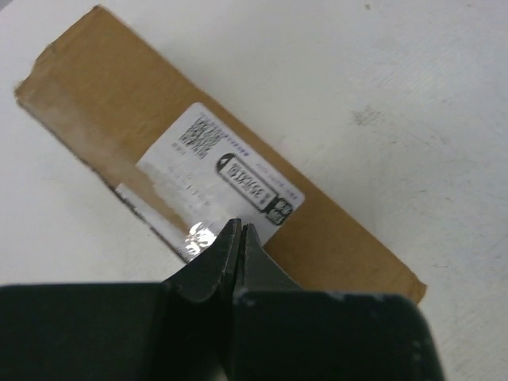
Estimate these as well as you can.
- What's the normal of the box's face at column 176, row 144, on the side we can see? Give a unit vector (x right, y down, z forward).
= (-0.08, -0.11, -0.99)
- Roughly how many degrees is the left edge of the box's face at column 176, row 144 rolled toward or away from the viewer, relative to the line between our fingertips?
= away by 4 deg
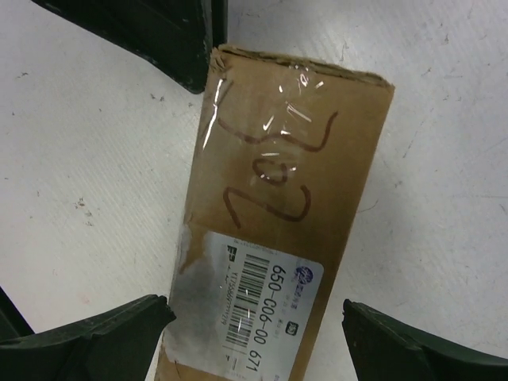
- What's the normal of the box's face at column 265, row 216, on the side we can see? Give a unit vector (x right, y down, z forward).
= (-0.06, 0.21, -0.98)
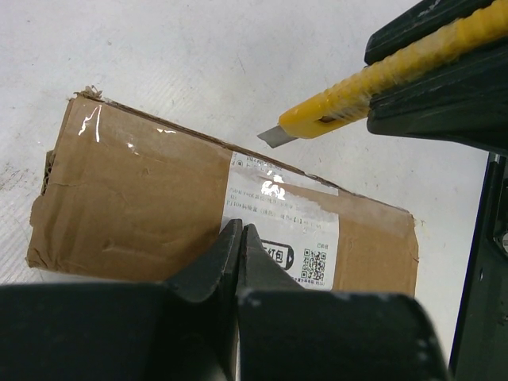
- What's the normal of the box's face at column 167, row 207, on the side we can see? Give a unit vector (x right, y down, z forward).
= (0.49, -0.07, -0.87)
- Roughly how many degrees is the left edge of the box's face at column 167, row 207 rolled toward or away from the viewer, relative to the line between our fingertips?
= toward by 30 deg
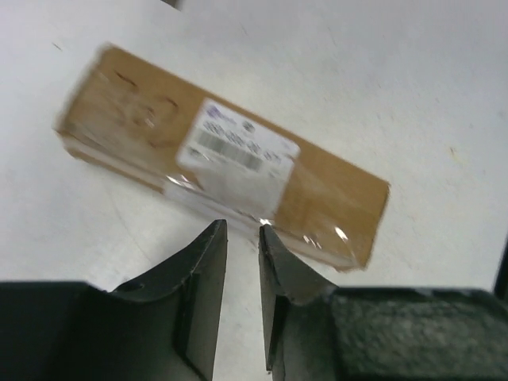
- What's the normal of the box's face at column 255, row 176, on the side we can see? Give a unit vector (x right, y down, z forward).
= (0.23, -0.15, -0.96)
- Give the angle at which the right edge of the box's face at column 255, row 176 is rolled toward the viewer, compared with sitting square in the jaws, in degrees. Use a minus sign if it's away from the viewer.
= -14
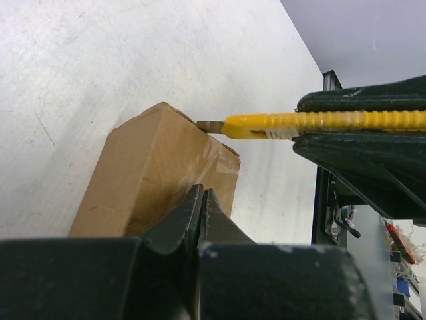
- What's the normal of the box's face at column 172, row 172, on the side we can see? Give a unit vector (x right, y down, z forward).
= (0.72, -0.11, -0.69)
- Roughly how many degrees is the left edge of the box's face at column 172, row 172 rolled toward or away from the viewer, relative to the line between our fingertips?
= toward by 46 deg
